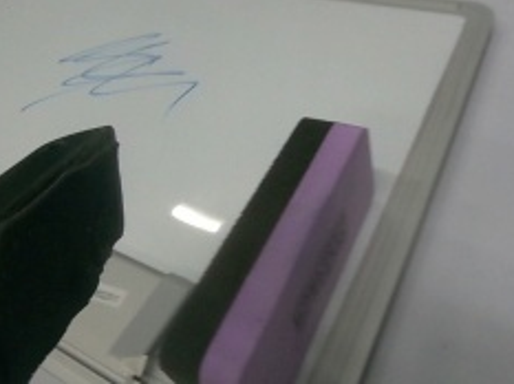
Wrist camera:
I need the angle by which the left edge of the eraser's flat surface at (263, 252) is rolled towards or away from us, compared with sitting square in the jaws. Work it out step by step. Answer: Normal (right, down, forward): [-0.18, -0.58, -0.80]
Line between the fingertips: [1.00, 0.01, -0.09]
Result: 7 degrees away
